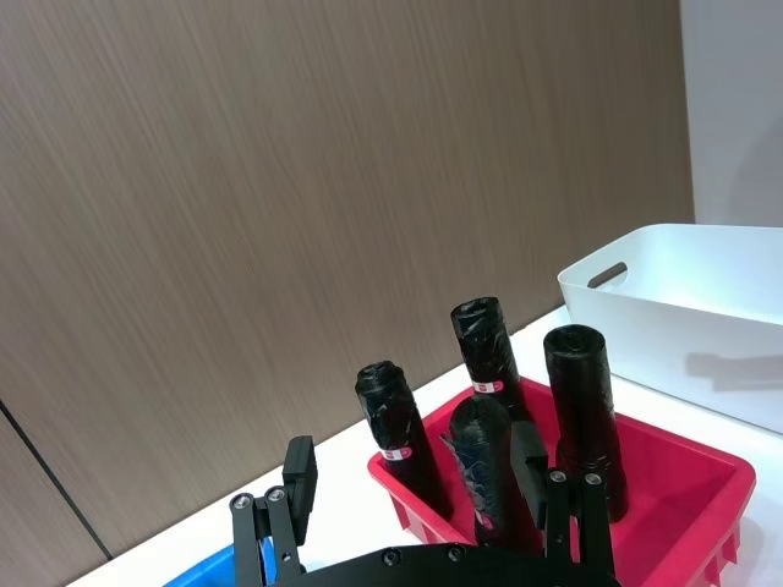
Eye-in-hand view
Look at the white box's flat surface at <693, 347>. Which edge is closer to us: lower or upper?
Upper.
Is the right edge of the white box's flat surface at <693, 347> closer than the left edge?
Yes.
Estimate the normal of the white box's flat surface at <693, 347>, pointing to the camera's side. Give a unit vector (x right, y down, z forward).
x=-0.81, y=0.48, z=-0.33
